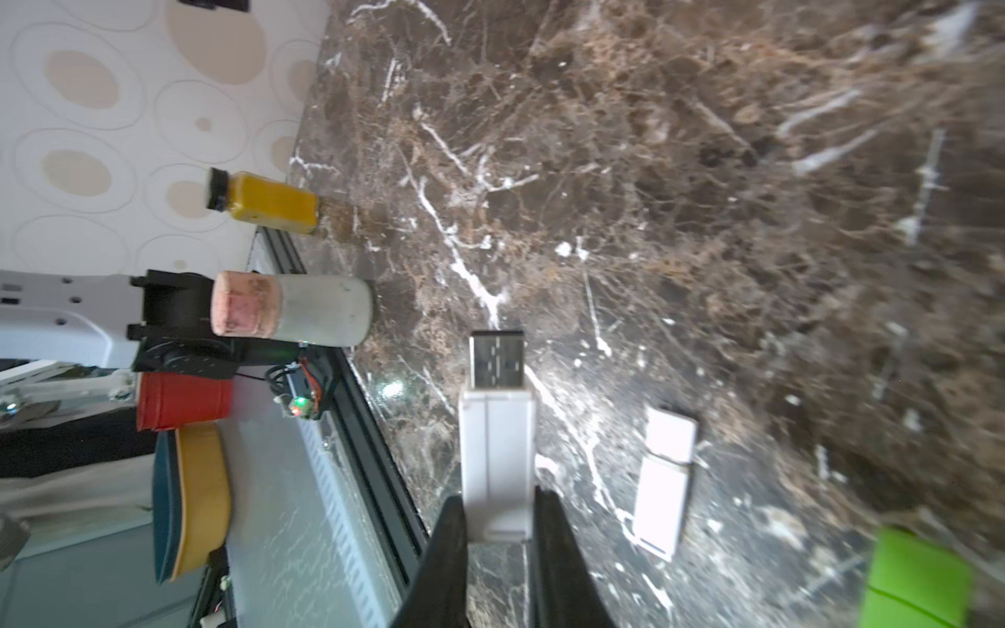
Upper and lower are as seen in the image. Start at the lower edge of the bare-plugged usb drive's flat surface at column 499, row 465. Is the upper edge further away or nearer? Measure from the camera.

nearer

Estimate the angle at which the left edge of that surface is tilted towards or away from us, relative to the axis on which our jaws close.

away from us by 2°

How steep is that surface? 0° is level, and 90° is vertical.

42°

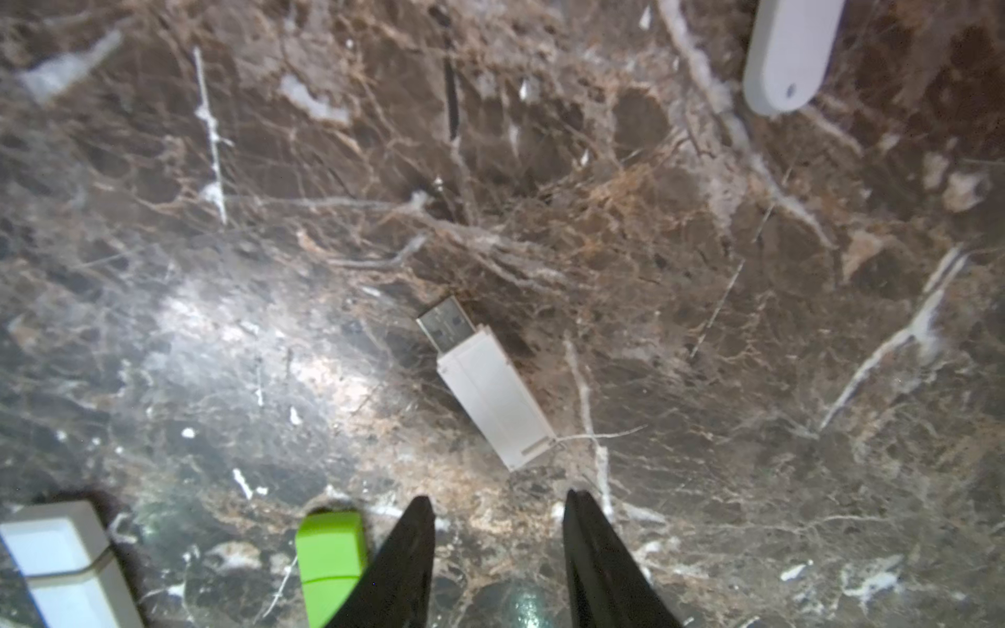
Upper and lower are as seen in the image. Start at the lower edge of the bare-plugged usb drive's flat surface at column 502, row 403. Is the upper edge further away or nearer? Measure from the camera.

nearer

